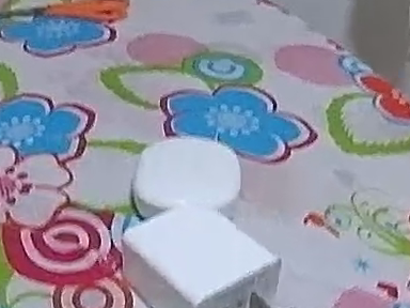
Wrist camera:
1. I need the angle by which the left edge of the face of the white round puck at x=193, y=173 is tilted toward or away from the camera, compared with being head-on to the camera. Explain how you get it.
Normal (right, down, forward): x=0.07, y=-0.82, z=-0.57
Result: Toward by 6 degrees
